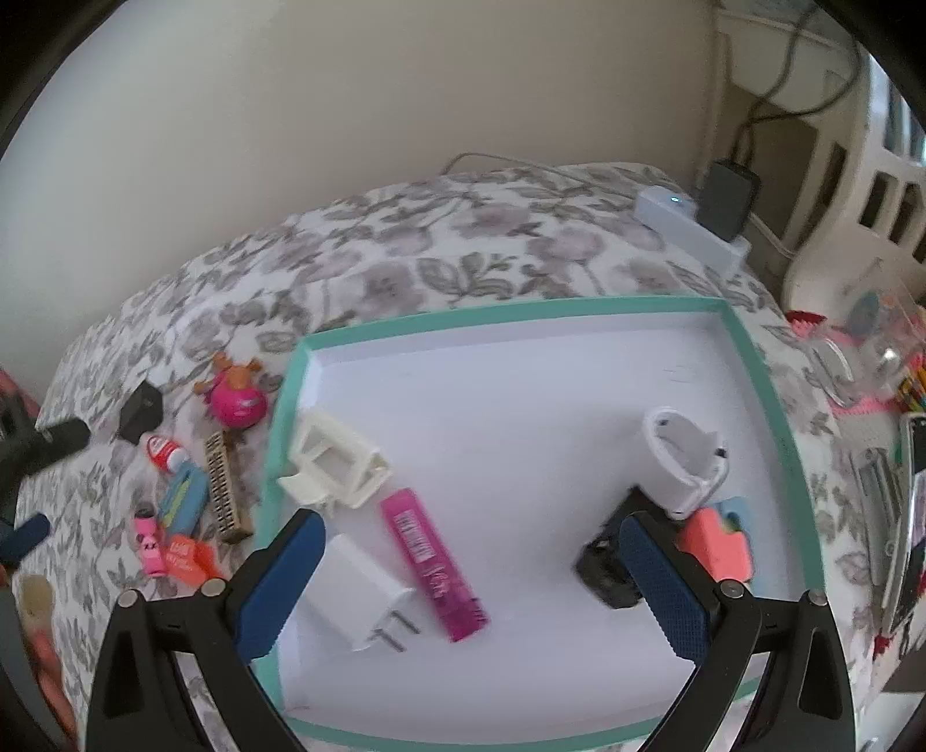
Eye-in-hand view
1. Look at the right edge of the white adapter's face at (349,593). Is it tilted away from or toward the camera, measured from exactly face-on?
Toward the camera
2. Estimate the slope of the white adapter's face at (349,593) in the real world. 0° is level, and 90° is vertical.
0 degrees
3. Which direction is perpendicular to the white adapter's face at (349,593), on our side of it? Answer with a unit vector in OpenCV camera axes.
(-0.13, -0.55, -0.83)
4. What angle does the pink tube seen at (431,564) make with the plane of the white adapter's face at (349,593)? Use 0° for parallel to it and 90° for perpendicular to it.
0 degrees
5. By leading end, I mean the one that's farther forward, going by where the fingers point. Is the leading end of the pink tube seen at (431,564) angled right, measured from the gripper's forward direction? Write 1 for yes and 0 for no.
0
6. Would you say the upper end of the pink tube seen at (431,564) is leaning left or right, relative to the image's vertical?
Left
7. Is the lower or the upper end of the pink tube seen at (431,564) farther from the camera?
The upper end
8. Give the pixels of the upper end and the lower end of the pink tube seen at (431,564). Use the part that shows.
(394,492) and (472,635)
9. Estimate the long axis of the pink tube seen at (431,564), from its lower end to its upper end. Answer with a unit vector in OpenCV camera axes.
(-0.48, -0.69, 0.54)
